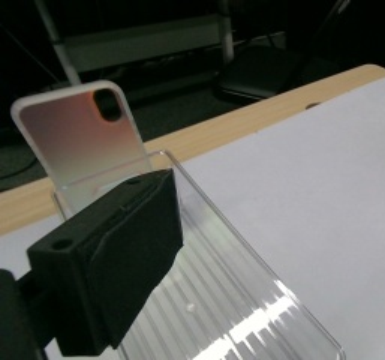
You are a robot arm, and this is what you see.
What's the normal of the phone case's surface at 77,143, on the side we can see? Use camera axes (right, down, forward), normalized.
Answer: (0.47, 0.46, -0.76)
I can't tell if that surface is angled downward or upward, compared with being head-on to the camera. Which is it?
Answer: Down.
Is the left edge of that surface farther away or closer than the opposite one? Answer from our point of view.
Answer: Closer.
